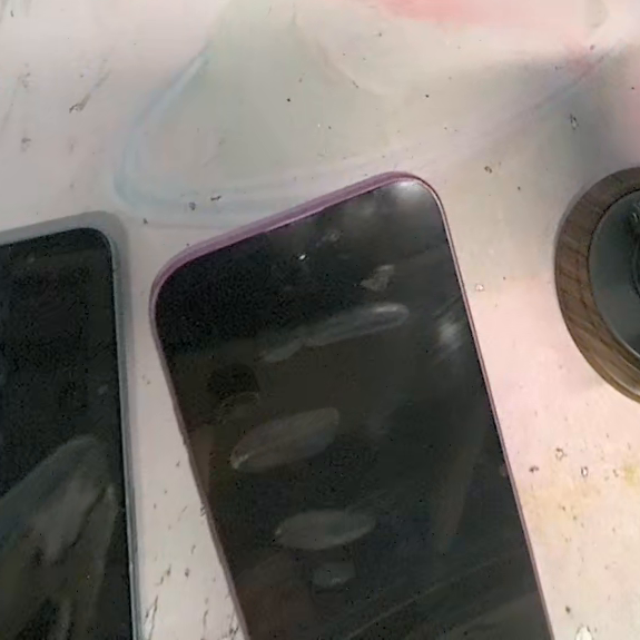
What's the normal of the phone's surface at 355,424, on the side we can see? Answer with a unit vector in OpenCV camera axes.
(0.18, 0.30, -0.94)

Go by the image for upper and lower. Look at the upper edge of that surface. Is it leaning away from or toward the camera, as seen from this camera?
Toward the camera.

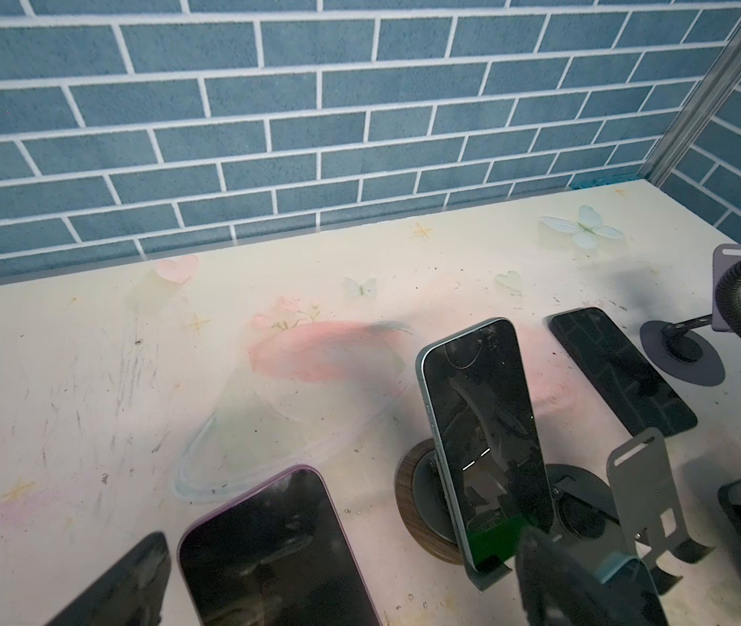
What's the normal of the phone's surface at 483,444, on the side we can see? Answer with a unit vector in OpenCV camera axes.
(0.35, 0.00, -0.94)

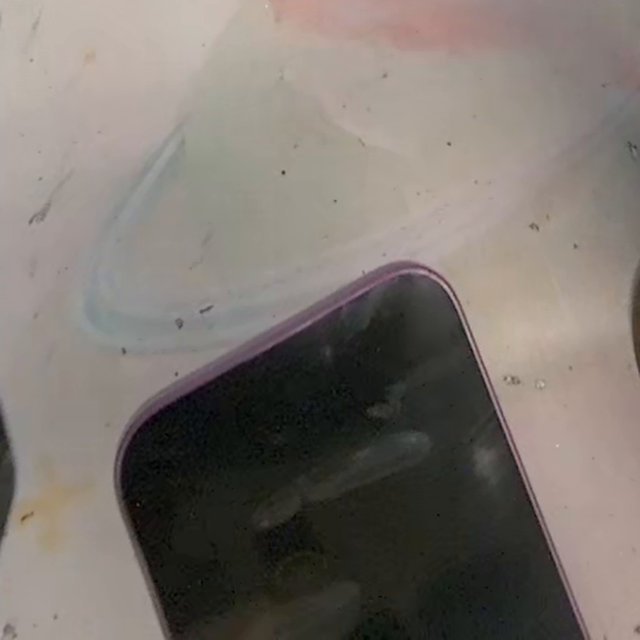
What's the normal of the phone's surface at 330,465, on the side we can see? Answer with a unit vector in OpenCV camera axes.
(0.15, 0.19, -0.97)

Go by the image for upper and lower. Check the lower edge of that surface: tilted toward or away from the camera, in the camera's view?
Away from the camera.

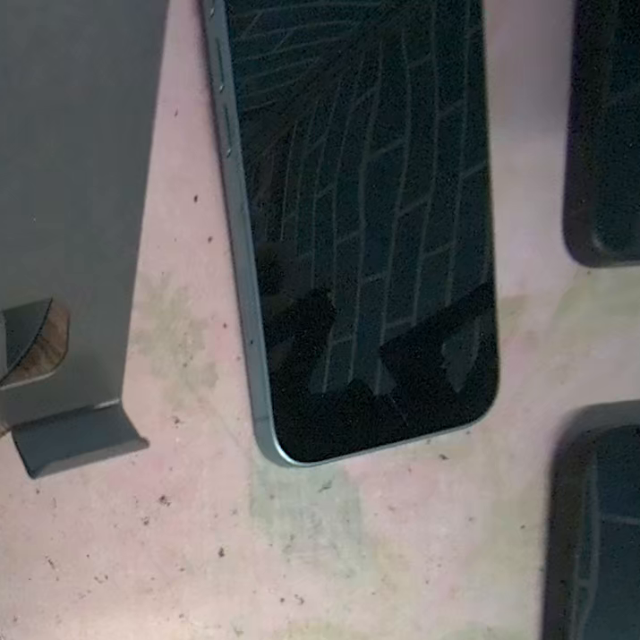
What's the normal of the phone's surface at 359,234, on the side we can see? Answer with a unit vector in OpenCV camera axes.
(0.59, -0.22, -0.78)

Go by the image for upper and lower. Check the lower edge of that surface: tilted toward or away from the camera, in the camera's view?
Toward the camera.

